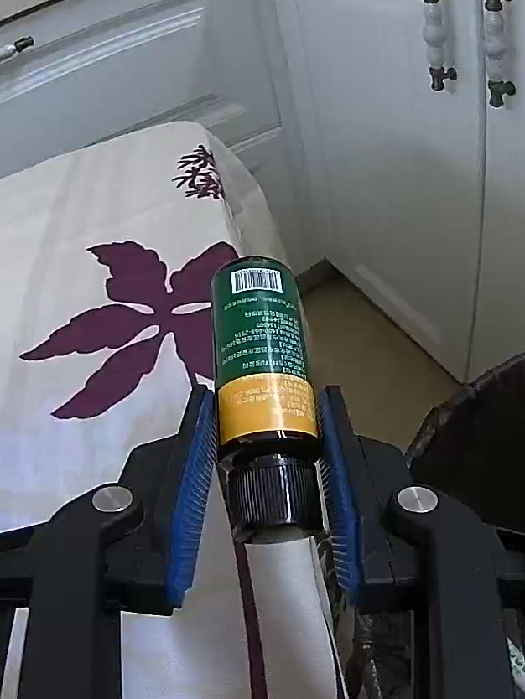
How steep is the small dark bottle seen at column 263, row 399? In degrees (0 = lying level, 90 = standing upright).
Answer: 16°.
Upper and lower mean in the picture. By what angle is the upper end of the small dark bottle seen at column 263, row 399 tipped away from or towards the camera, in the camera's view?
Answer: 22° away from the camera.
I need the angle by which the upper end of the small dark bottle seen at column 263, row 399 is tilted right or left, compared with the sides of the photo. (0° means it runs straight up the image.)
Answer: 6° left.
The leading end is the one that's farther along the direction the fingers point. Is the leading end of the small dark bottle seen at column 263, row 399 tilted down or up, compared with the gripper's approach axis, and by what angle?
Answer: 40° up.
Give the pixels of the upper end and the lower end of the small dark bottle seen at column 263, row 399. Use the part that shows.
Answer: column 248, row 257 and column 280, row 540
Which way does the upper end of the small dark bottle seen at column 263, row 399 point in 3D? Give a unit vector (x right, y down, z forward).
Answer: x=-0.10, y=-0.89, z=0.44
